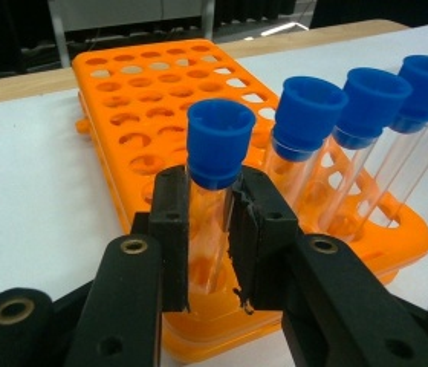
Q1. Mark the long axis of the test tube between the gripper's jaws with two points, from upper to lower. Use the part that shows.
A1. (220, 99) and (202, 293)

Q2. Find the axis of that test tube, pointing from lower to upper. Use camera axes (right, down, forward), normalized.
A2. [0.07, -0.77, -0.64]

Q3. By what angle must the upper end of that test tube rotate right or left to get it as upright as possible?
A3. Turn it right by 2 degrees

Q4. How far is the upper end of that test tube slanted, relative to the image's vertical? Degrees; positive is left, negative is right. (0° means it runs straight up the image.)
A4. -5

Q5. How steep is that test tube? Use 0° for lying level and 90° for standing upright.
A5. 86 degrees

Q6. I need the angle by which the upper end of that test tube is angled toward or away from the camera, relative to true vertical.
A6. Away from the camera by 3 degrees

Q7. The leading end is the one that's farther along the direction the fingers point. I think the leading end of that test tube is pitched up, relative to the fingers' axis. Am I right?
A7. No

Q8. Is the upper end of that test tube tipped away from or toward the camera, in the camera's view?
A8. Toward the camera

